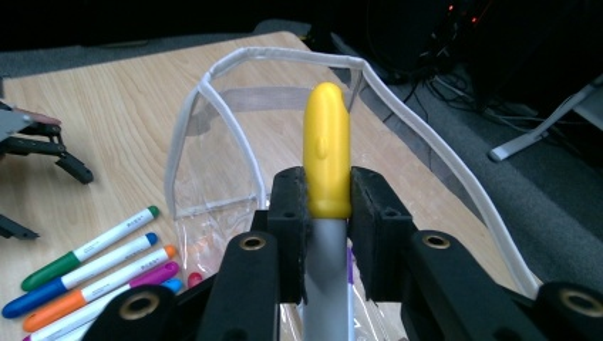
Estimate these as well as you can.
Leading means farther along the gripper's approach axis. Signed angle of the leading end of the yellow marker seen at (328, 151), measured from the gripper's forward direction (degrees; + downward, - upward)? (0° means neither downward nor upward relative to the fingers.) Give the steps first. Ends: upper (328, 82); lower (328, 218)
Axis, lower to upper (right, down, forward): (0.02, -0.96, 0.26)
Fingers: (-0.01, -0.31, 0.95)
Result: -57
